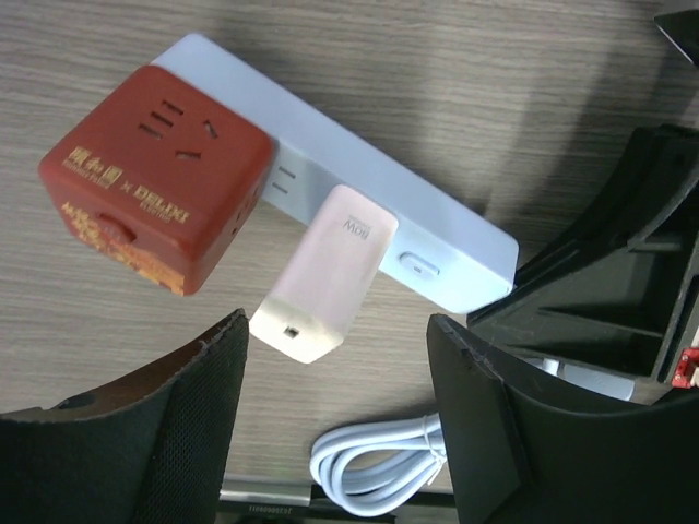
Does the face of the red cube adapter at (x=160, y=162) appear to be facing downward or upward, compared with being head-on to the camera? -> up
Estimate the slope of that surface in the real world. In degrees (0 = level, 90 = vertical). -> 51 deg
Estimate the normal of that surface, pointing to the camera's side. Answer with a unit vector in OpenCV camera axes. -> [0.40, -0.31, -0.86]
